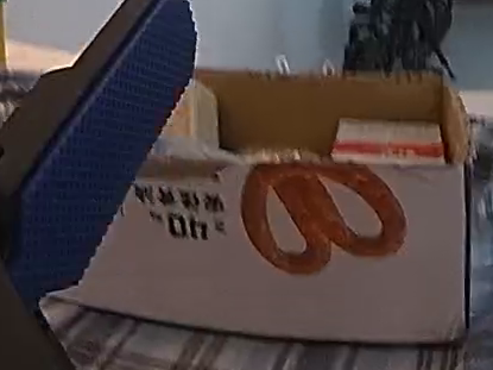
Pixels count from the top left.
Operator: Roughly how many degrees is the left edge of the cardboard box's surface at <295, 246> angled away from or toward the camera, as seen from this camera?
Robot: away by 13 degrees
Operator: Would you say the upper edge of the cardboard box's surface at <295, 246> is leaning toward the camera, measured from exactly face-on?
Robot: yes
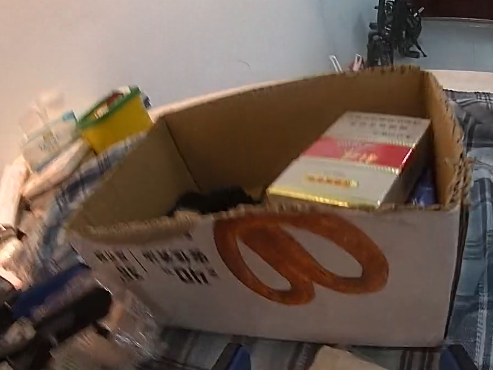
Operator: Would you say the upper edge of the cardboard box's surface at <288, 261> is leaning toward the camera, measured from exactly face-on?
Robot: yes
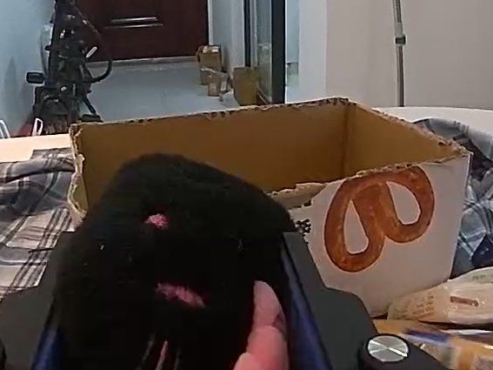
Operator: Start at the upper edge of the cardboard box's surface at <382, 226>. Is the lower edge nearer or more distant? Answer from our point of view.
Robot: more distant
